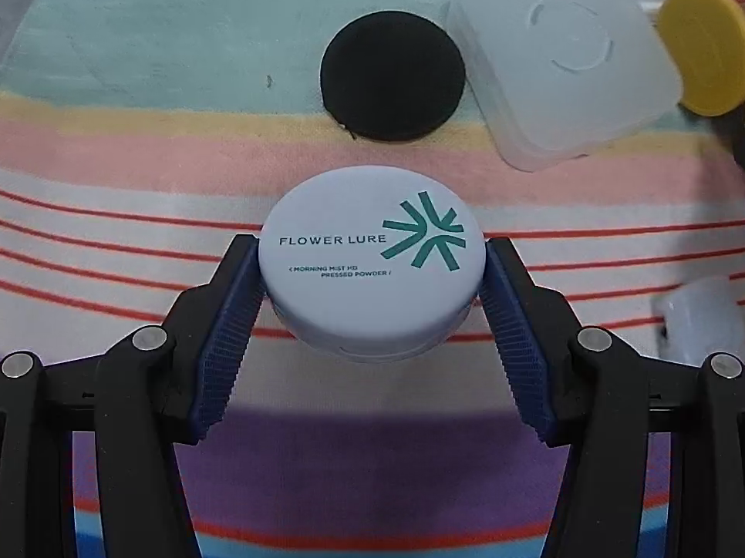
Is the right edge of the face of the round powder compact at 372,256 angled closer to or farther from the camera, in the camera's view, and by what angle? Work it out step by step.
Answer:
Normal (right, down, forward): (0.02, -0.41, -0.91)
Result: 1° farther from the camera
